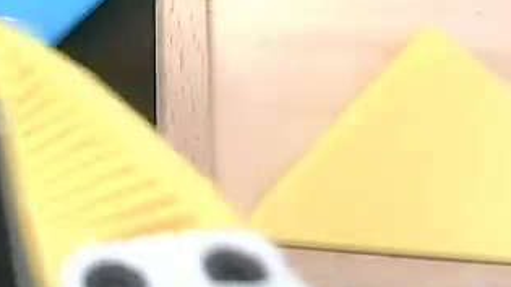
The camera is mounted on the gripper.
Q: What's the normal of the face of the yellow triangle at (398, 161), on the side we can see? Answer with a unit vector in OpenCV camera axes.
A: (0.33, -0.14, -0.93)
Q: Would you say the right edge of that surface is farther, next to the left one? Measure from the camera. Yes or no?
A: Yes.
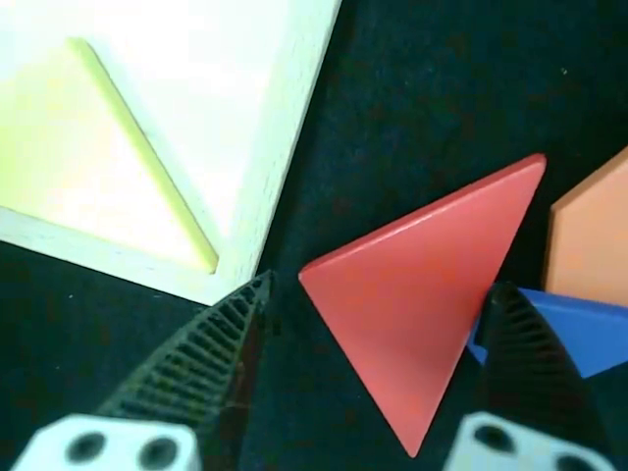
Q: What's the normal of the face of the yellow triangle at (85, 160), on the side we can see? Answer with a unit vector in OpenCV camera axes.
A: (-0.04, 0.31, -0.95)
